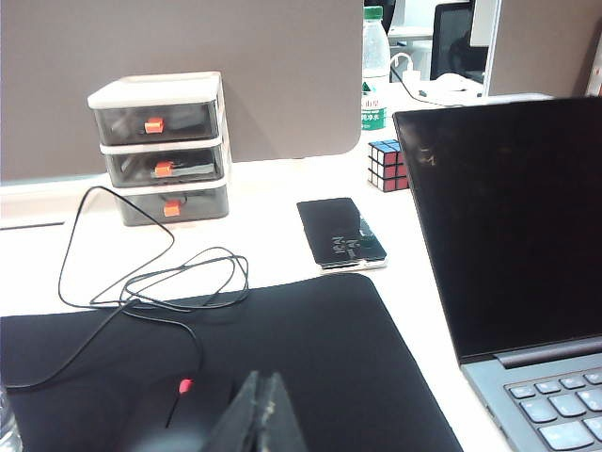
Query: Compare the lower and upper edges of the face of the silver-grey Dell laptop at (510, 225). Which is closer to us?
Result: Lower.
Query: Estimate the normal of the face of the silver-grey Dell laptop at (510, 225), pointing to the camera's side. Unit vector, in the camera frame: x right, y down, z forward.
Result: [0.01, -0.29, -0.96]
